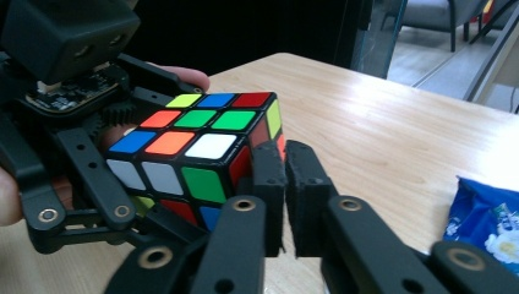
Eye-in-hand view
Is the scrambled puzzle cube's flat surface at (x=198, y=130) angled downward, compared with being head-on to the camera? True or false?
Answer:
false
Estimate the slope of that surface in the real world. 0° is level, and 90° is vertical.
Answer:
7 degrees
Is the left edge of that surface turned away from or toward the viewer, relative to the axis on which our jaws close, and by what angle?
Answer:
9 degrees away from the viewer
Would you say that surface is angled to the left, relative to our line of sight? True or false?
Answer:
true
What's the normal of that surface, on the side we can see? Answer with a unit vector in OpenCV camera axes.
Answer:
(-0.14, -0.80, -0.58)
